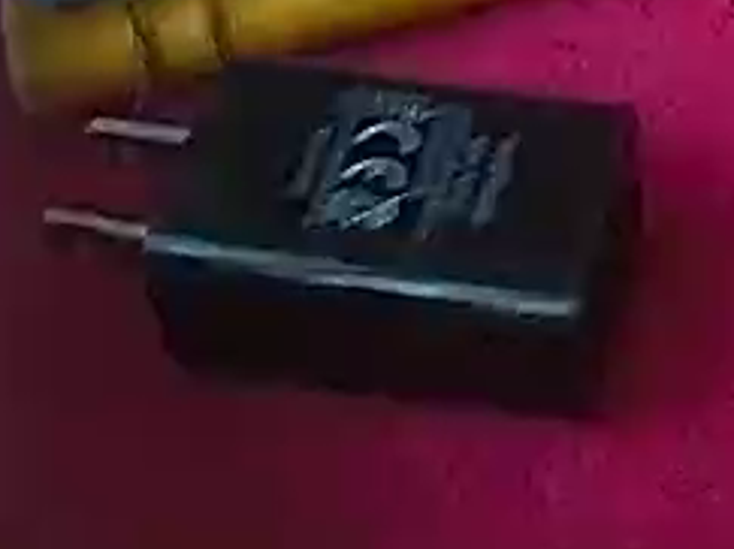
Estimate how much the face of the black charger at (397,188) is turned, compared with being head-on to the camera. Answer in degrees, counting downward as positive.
-37
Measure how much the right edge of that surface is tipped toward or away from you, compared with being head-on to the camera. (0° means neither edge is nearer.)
Toward by 10°
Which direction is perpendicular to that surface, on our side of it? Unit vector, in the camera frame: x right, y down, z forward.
(-0.15, -0.56, -0.82)
